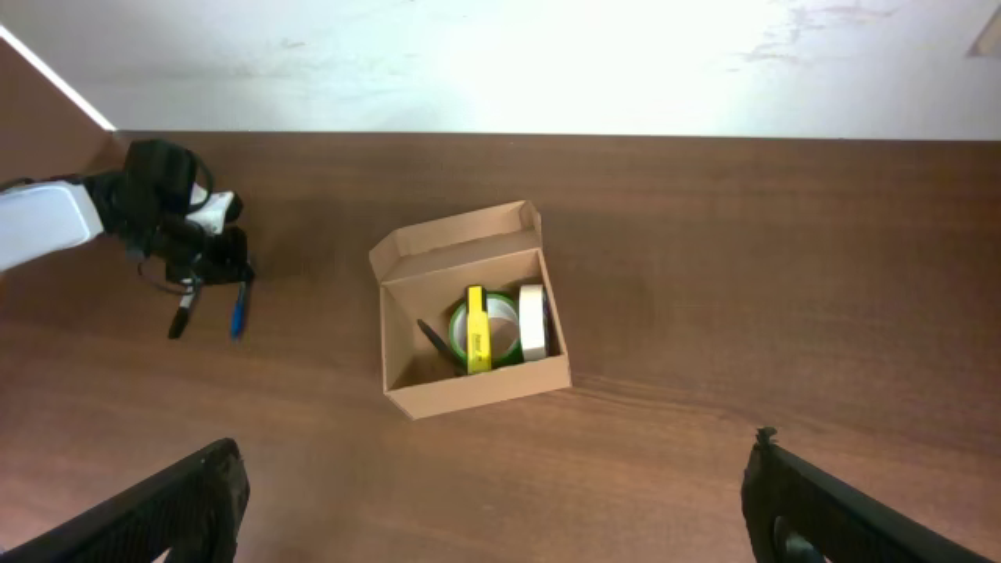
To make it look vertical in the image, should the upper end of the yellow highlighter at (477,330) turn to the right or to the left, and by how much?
Turn it right by 3 deg
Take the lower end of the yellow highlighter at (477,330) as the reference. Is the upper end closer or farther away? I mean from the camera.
Farther away
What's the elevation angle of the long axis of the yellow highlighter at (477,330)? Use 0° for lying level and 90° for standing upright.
10 deg
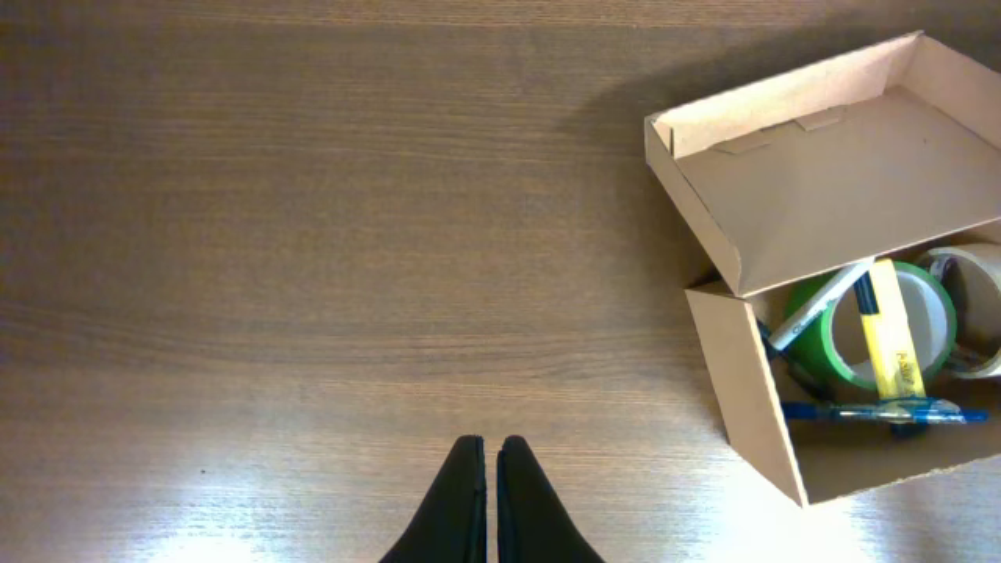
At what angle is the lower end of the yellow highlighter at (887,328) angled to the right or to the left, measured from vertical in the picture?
Right by 13 deg
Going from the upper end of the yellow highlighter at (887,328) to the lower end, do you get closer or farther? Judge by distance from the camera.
Farther
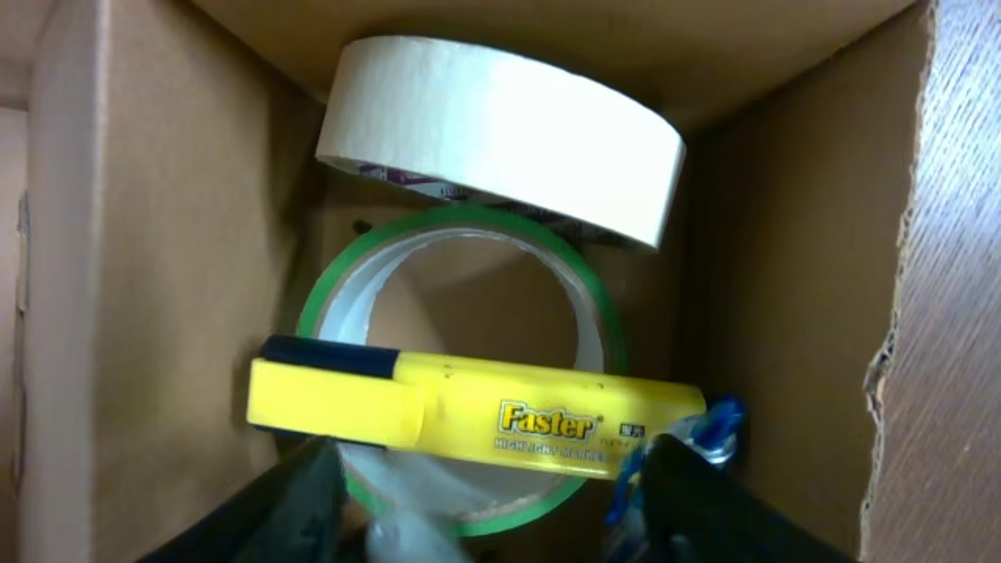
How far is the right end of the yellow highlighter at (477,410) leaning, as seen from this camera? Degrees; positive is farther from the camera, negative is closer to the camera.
-1
